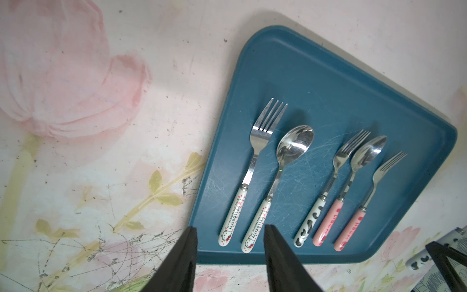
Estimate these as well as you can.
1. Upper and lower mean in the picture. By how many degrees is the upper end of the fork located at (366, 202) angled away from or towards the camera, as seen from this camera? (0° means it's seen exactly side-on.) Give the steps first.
Ends: upper (395, 149); lower (337, 251)
Axis, lower to upper (right, down, forward): (0.31, -0.92, -0.25)
Result: towards the camera by 14 degrees
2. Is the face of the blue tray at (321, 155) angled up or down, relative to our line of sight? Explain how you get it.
Normal (right, down, forward): (0.24, 0.38, -0.89)
Result: down
